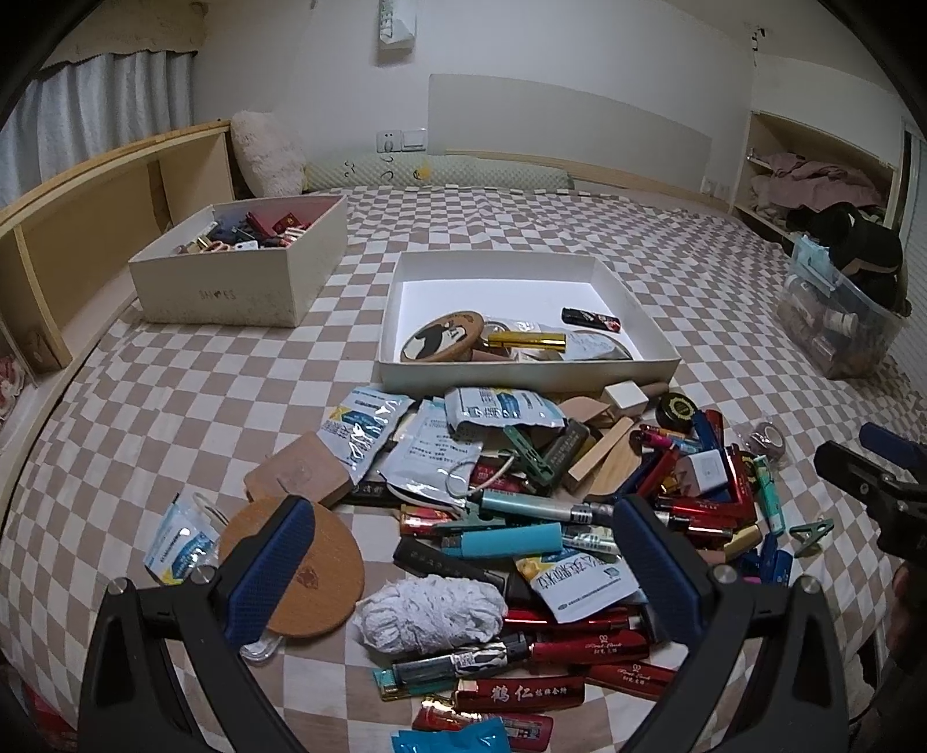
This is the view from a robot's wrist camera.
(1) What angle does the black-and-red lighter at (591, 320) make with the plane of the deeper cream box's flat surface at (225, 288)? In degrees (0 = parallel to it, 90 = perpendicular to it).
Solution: 11 deg
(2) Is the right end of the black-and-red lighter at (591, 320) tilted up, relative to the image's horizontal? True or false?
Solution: false
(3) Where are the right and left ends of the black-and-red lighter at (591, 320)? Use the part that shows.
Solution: (621, 326) and (561, 314)
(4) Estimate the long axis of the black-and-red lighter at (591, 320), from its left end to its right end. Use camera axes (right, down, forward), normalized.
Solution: x=0.98, y=0.16, z=-0.11
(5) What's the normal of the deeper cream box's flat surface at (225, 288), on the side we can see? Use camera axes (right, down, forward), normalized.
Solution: x=0.00, y=0.67, z=-0.75
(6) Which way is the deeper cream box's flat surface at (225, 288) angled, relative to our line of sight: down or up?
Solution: down
